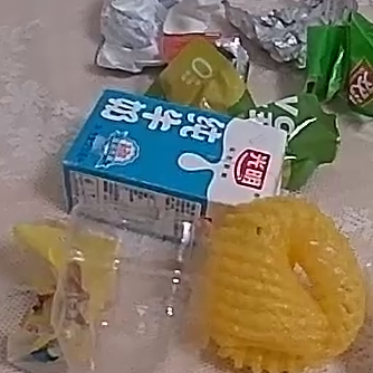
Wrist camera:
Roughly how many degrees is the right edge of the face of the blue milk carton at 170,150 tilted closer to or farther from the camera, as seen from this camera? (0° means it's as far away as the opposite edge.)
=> 2 degrees farther.
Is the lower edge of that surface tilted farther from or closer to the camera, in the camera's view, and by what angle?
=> 44 degrees closer.
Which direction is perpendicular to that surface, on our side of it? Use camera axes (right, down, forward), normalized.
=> (0.05, -0.66, -0.75)
